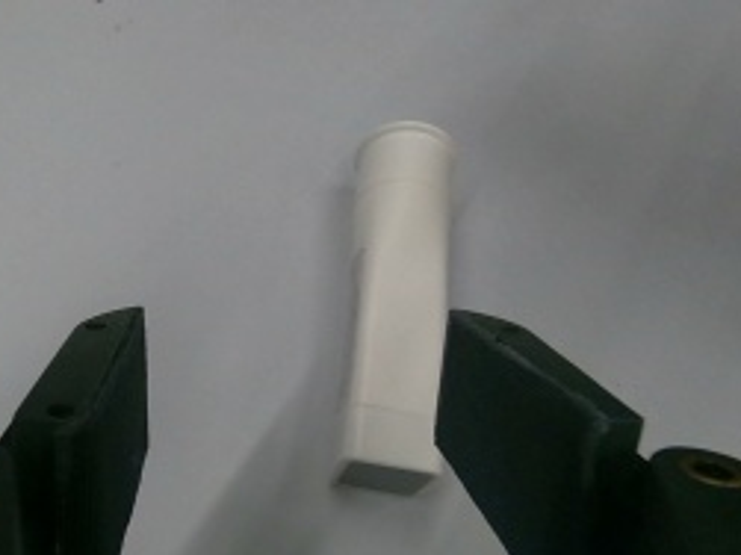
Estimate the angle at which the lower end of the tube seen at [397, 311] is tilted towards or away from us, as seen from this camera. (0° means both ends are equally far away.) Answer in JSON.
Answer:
{"direction": "towards", "degrees": 34}
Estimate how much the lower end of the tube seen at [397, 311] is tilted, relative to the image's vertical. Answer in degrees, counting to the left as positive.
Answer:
3
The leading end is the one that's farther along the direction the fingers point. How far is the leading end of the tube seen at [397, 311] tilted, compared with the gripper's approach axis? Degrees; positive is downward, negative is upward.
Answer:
-46
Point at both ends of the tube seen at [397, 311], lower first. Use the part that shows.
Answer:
[389, 493] and [405, 122]
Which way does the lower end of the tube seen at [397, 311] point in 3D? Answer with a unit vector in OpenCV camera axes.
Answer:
x=-0.05, y=0.83, z=-0.56
